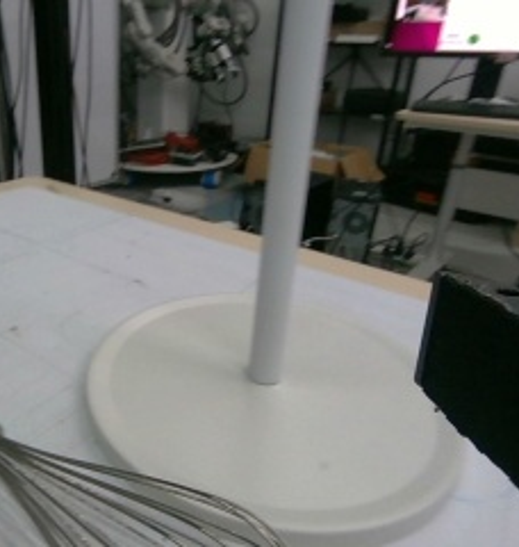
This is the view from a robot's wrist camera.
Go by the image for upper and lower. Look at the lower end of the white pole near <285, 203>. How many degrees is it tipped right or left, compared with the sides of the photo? 6° left
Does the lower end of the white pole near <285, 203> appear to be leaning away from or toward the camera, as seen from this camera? Away from the camera
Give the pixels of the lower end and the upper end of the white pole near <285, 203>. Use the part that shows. <265, 384> and <306, 0>
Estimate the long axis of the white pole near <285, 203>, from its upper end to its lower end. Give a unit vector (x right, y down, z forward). x=-0.08, y=0.91, z=0.40
